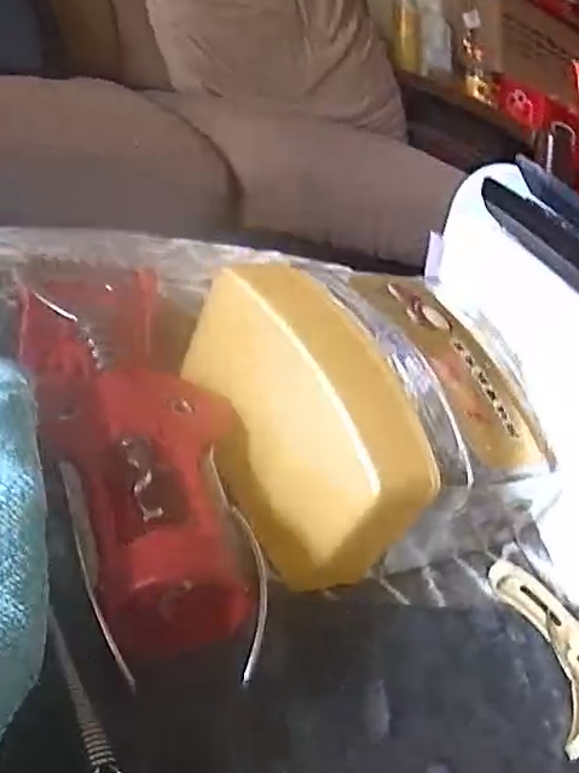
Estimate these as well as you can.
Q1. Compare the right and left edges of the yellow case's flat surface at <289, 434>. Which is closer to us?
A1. the right edge

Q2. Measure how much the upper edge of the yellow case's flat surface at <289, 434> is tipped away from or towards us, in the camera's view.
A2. towards us by 8°

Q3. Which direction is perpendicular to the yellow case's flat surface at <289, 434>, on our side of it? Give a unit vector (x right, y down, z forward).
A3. (-0.72, 0.07, -0.69)

